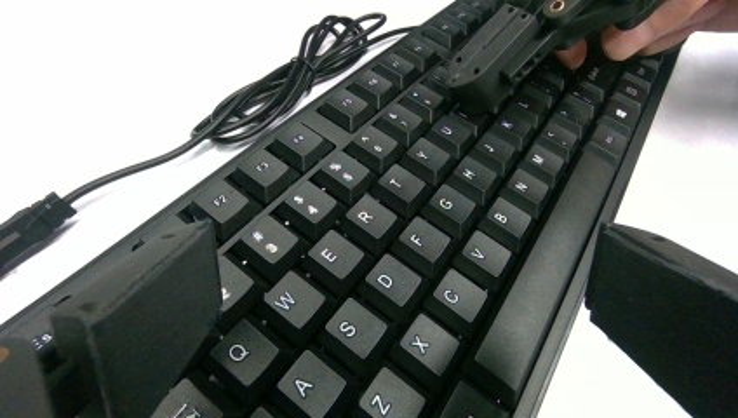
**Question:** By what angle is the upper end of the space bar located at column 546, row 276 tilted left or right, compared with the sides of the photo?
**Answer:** right by 26°

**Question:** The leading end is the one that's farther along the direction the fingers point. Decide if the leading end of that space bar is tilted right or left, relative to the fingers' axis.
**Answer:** right

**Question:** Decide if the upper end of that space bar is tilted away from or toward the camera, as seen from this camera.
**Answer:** away from the camera

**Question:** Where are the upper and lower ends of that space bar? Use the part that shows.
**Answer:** column 605, row 155 and column 487, row 393

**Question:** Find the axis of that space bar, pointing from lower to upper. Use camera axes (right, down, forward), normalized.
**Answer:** [0.60, -0.61, 0.53]

